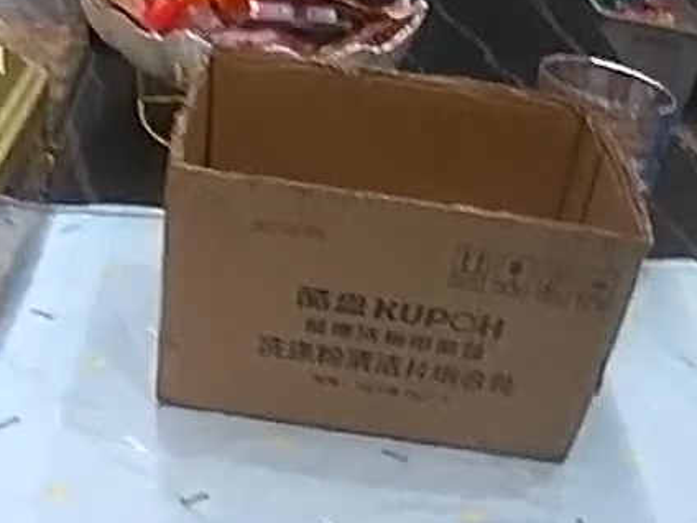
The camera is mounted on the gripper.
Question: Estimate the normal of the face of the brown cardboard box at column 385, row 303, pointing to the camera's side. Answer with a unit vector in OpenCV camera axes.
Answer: x=-0.04, y=0.57, z=-0.82

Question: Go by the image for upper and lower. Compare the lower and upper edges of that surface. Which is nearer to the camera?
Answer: the upper edge

